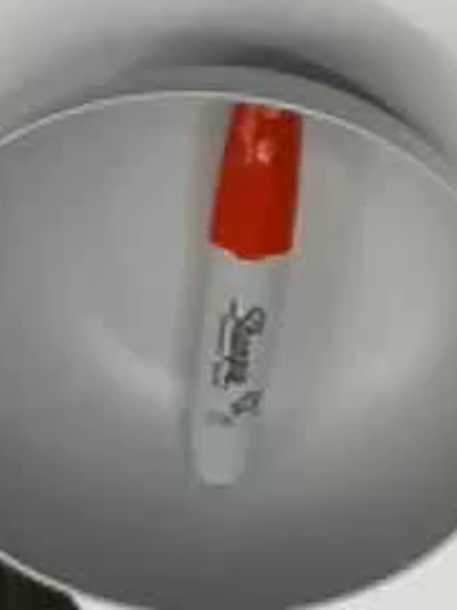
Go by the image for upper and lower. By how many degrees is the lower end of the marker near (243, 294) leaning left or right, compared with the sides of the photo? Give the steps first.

Ends: lower (218, 485); upper (268, 106)
Result: 7 degrees left.

